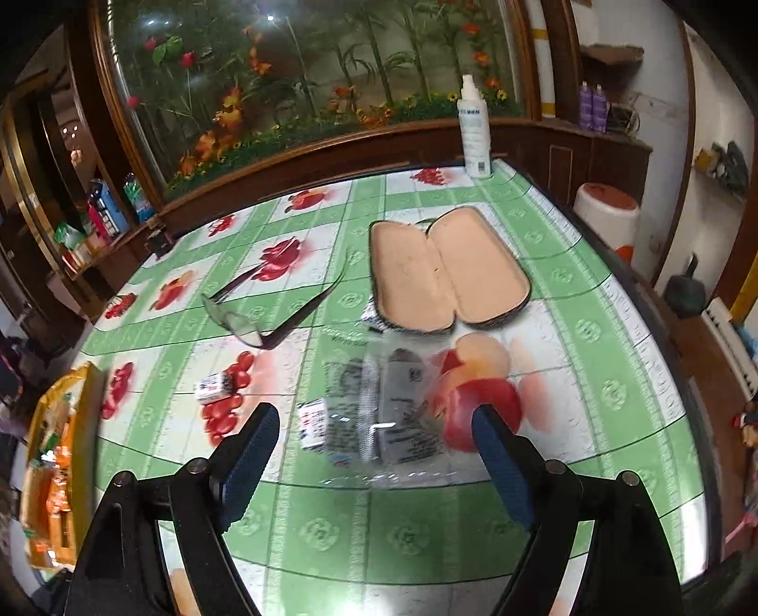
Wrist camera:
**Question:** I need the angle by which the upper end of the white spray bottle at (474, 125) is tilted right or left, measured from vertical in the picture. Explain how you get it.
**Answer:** Ends: upper (468, 74); lower (477, 178)
Result: left by 5°

